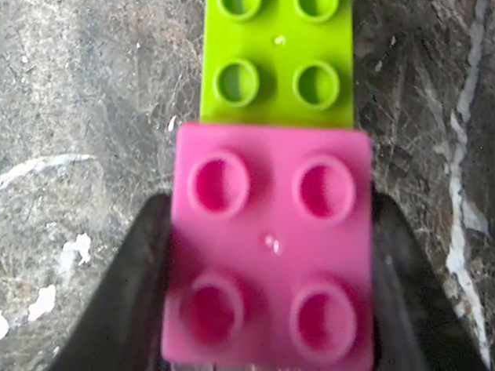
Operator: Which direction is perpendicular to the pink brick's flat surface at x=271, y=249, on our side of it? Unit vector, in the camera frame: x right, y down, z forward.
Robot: (-0.05, 0.04, -1.00)
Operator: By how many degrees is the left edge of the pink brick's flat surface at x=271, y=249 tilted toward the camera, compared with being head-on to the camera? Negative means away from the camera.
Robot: -1
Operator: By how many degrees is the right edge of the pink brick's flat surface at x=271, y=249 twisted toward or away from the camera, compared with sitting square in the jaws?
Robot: 1° toward the camera
